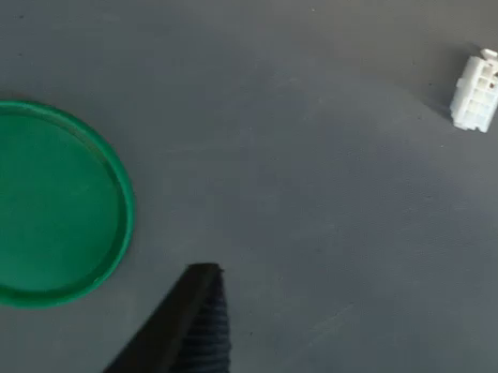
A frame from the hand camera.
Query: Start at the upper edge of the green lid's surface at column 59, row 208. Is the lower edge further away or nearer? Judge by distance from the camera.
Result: further away
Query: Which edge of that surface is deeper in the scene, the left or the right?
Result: the left edge
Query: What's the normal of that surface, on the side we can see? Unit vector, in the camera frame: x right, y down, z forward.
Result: [-0.16, 0.31, -0.94]
